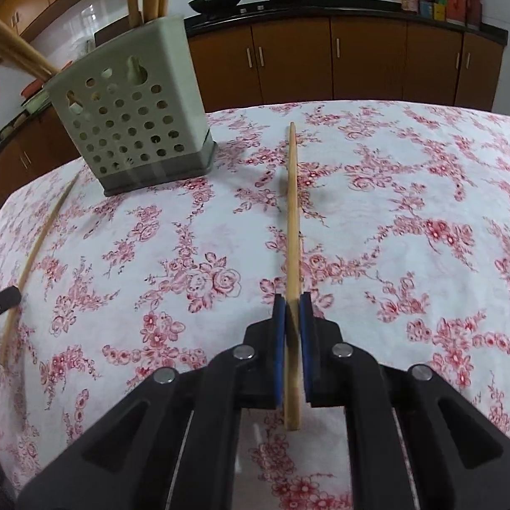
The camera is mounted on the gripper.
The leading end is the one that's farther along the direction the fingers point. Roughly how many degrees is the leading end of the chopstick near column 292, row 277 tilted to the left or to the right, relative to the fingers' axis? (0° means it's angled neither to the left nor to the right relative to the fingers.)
0°
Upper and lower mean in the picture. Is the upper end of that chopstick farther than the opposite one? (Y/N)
Y
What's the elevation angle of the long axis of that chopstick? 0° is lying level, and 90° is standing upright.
0°
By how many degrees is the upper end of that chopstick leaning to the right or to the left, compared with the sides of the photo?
0°
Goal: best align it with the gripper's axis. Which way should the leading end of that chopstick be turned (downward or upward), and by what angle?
turn it down by 36°
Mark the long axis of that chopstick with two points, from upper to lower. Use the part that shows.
column 292, row 122 and column 292, row 430
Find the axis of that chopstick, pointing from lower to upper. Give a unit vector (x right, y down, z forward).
(0.09, -0.81, 0.58)
